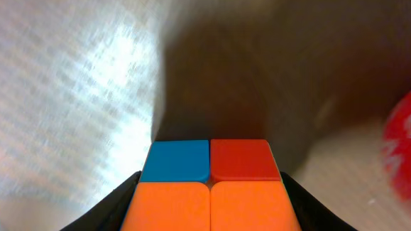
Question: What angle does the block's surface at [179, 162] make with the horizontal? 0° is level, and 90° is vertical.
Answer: 89 deg.

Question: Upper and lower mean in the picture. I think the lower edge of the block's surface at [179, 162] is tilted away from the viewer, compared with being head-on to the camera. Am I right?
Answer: No.

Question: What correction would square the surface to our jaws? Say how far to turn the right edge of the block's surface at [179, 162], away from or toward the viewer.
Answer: Turn it 1 deg away from the viewer.

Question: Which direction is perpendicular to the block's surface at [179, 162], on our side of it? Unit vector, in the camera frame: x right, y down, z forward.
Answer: [-0.02, -0.85, -0.52]

